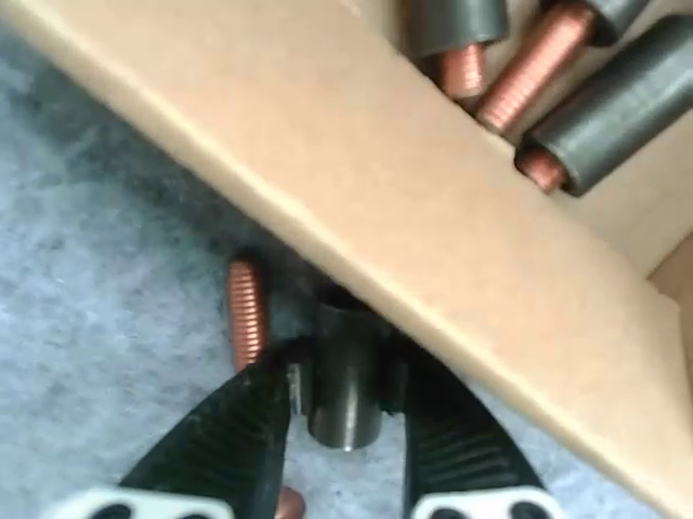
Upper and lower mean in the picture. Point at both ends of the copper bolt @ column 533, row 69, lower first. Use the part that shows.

column 484, row 125 and column 587, row 5

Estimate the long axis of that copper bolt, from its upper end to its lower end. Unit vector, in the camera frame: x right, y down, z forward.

(-0.61, 0.73, 0.30)

